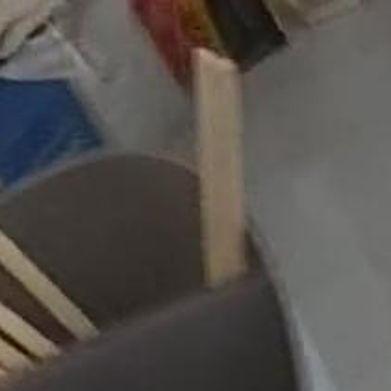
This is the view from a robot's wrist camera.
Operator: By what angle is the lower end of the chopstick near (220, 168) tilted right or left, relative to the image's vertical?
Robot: 2° right
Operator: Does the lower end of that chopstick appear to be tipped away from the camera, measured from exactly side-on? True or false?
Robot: true
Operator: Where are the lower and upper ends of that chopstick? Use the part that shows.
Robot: (225, 287) and (214, 48)
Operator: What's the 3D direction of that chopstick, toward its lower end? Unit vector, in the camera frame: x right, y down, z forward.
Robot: (0.04, 0.86, 0.51)
